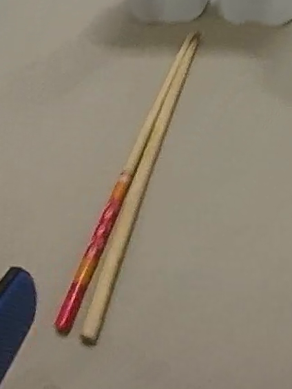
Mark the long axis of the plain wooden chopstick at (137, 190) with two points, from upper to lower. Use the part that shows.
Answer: (195, 38) and (85, 342)
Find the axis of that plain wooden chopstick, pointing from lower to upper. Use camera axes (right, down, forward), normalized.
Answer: [0.26, -0.75, 0.61]
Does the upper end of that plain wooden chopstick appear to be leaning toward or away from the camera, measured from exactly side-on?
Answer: away
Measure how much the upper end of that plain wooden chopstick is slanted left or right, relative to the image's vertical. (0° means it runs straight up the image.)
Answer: right by 20 deg
